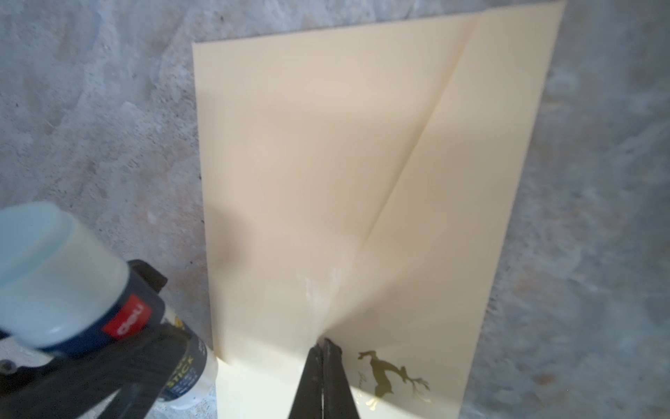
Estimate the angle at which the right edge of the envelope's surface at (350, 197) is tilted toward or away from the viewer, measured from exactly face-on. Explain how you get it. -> Normal (right, down, forward): x=-0.27, y=0.17, z=-0.95
Result: toward by 12°
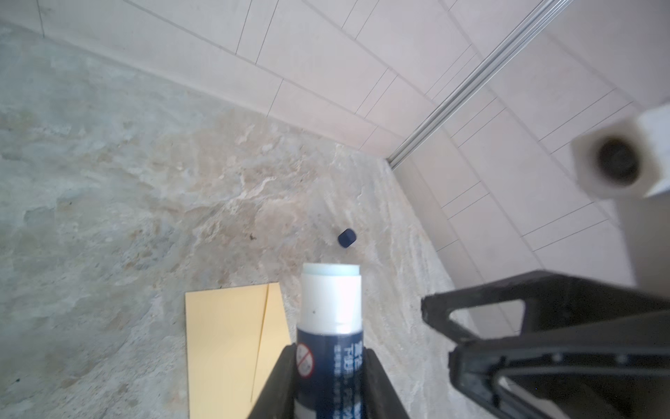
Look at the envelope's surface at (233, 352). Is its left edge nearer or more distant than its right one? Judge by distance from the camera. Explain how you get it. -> Normal (right, down, forward): x=0.59, y=-0.56, z=-0.59
Result: nearer
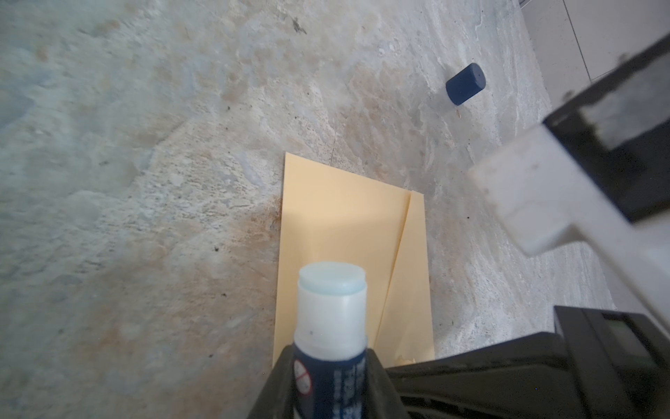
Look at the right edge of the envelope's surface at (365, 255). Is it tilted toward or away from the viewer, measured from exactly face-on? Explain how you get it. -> Normal (right, down, forward): x=0.54, y=-0.24, z=-0.81
Result: away
